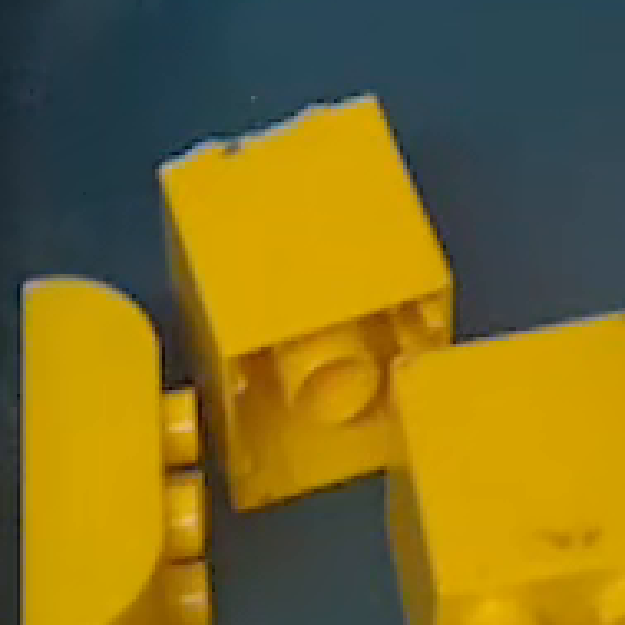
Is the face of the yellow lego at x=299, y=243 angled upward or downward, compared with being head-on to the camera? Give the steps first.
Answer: Normal (right, down, forward): (-0.07, -0.70, -0.71)
Result: Up
